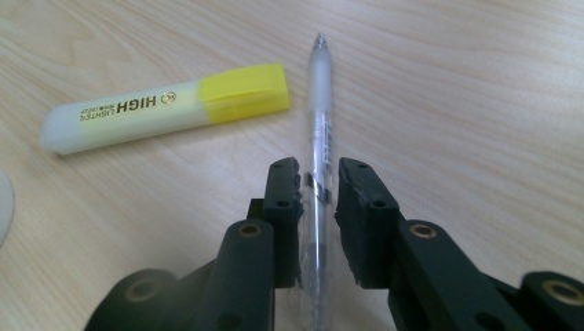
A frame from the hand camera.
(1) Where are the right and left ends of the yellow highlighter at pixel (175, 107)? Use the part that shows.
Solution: (285, 82) and (37, 138)
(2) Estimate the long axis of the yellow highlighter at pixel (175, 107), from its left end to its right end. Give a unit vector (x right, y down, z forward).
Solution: x=0.98, y=-0.22, z=0.01
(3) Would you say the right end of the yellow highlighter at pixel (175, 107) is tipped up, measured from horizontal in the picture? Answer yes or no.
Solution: Yes
